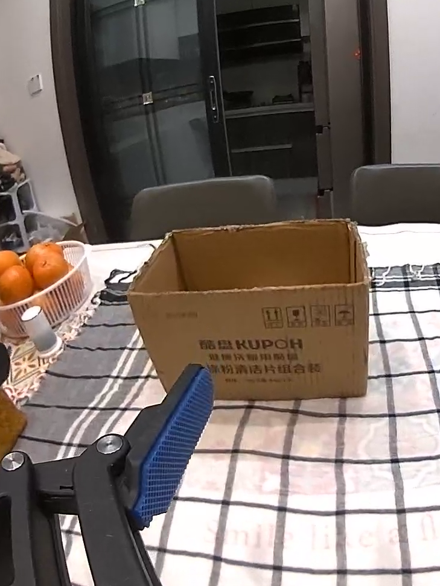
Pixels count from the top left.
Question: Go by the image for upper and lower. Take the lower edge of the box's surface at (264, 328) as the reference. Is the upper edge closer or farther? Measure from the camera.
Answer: closer

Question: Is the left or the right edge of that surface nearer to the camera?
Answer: the right edge

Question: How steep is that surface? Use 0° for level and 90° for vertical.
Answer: 90°

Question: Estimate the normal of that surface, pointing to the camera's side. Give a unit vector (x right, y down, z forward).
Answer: [-0.23, 0.55, -0.80]

